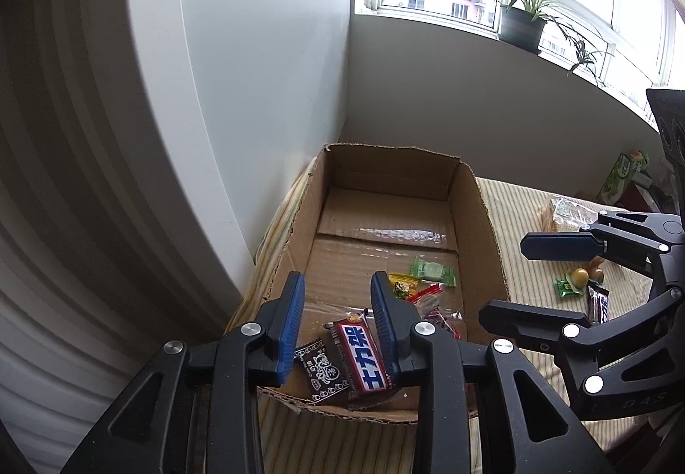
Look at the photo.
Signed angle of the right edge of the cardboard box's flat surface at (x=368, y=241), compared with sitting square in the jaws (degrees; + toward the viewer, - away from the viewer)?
0
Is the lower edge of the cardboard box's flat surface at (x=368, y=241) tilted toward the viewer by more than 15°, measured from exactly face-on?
yes
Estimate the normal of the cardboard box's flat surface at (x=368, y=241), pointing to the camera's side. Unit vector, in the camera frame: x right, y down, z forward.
(0.03, -0.62, -0.79)
